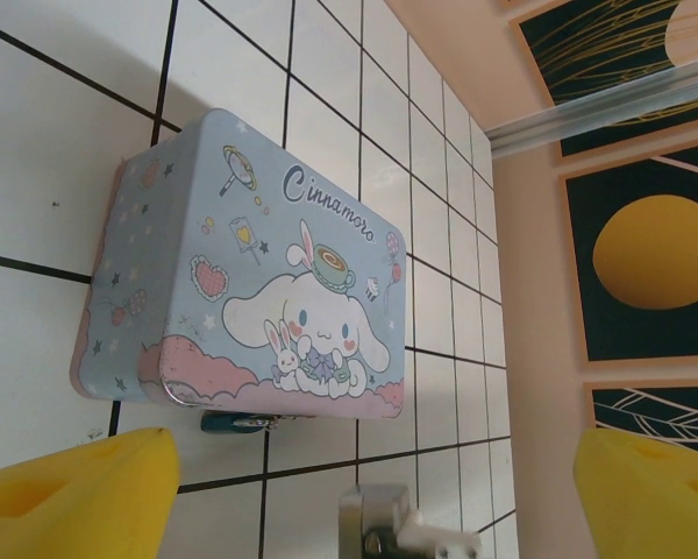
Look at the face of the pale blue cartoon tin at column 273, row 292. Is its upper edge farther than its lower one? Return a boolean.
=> True
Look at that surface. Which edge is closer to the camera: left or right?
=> Left.
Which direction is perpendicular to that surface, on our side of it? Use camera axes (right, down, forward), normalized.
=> (0.80, -0.14, -0.58)
